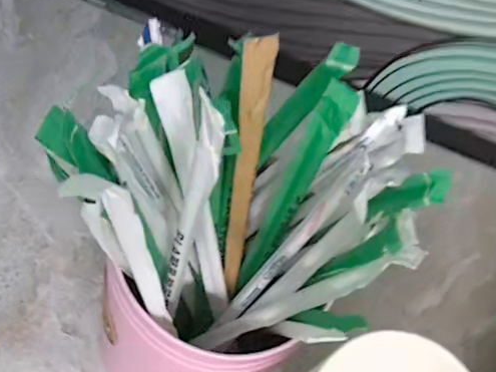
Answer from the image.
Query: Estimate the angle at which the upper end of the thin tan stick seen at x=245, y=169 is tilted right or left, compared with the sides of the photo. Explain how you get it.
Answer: Ends: upper x=262, y=33; lower x=229, y=294
Result: 7 deg right.
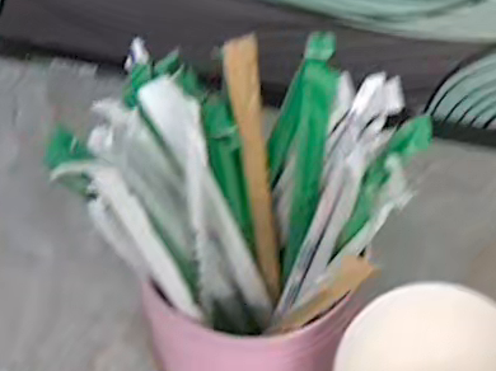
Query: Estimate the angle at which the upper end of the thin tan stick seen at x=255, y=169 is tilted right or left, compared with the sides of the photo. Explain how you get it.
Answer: Ends: upper x=237, y=36; lower x=273, y=294
Result: 8 deg left.
